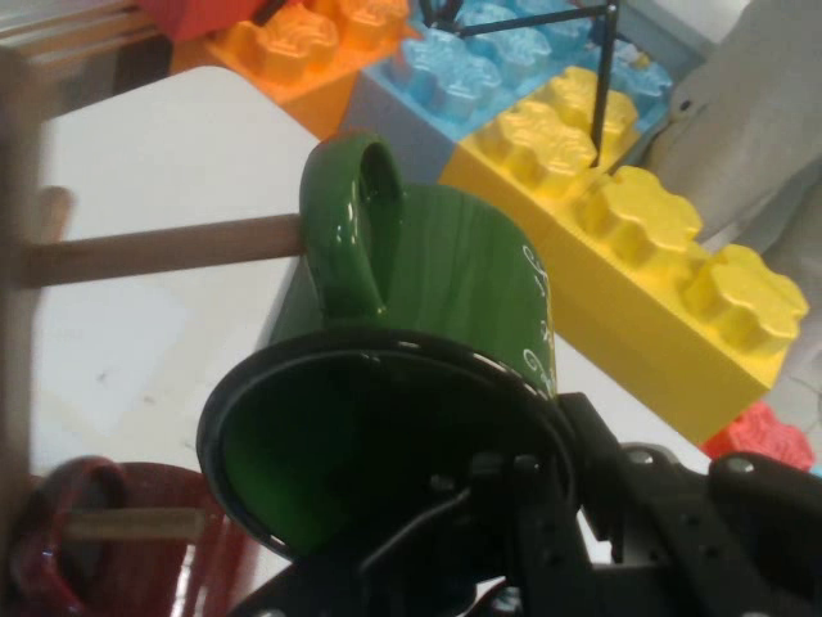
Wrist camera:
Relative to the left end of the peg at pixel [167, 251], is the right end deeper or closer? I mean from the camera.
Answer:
closer
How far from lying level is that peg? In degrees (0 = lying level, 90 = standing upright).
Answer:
41°
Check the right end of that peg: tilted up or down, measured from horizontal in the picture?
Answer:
up
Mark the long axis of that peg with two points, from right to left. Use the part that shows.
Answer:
[301, 232] and [19, 272]
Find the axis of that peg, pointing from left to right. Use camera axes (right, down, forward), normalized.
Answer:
x=0.97, y=-0.11, z=-0.22
